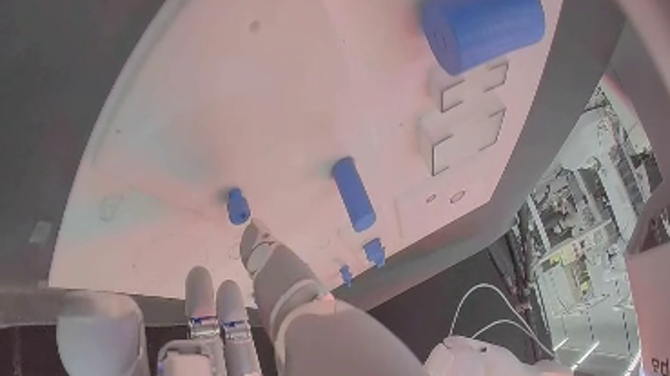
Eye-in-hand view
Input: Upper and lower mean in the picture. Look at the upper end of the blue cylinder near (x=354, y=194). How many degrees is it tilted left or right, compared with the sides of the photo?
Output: 23 degrees left
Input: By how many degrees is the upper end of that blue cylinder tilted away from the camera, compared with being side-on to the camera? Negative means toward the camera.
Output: 32
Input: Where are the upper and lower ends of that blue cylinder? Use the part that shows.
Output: (x=339, y=161) and (x=367, y=228)
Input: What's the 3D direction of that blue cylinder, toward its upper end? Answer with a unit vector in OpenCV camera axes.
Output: [-0.37, -0.74, 0.57]
